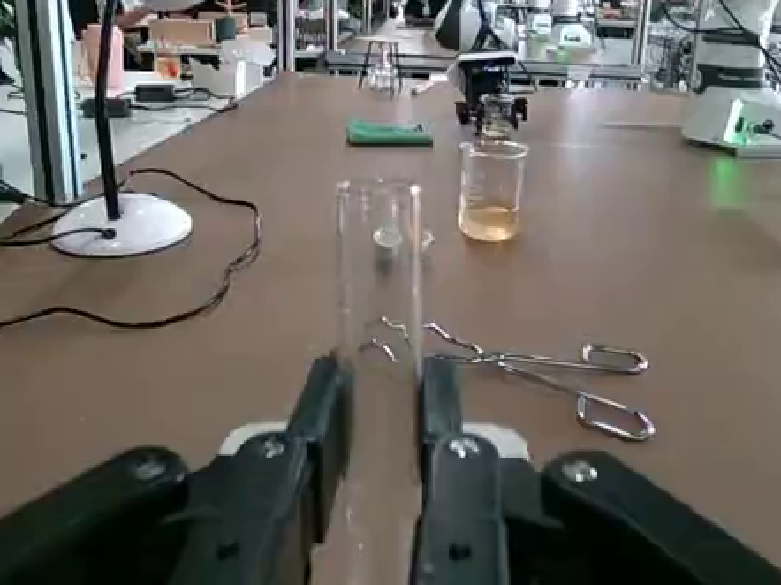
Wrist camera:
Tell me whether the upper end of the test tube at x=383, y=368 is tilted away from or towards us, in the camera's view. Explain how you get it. Ends: upper x=380, y=181; lower x=386, y=584
Axis, lower to upper (right, down, forward): [-0.02, -0.99, -0.15]
Result: towards
